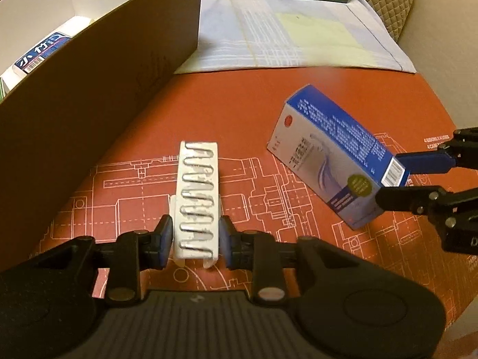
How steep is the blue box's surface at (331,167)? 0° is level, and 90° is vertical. 89°.
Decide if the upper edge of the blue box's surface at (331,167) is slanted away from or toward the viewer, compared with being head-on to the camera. Toward.
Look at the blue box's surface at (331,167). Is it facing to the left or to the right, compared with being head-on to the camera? Left.
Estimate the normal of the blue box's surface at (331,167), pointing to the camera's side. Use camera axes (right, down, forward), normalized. (-0.69, 0.58, -0.43)
